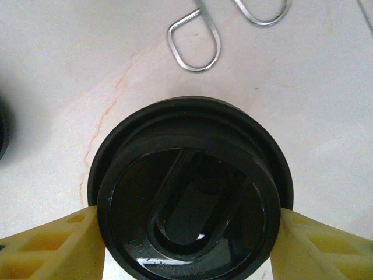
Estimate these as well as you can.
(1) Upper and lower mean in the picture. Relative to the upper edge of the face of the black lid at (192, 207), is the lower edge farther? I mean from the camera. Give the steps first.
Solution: Normal (right, down, forward): (-0.06, 0.24, -0.97)
Result: Yep.
